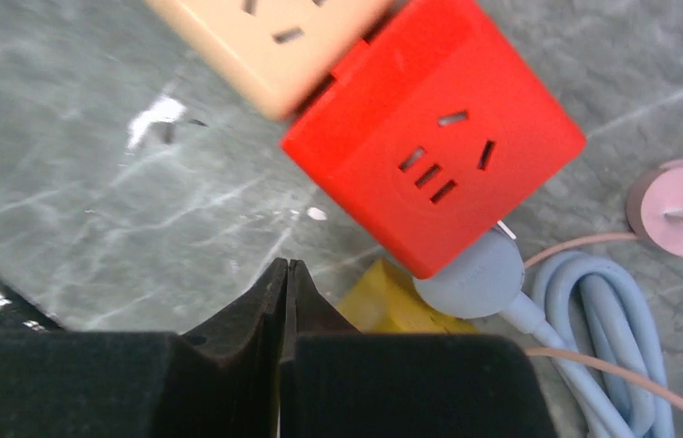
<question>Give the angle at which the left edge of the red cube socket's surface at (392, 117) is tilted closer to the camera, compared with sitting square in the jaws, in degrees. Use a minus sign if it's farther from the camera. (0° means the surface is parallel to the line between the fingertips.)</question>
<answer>0</answer>
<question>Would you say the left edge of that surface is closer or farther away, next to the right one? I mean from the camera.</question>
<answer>closer</answer>
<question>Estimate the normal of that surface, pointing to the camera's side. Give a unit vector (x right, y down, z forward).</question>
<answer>(0.08, 0.33, -0.94)</answer>
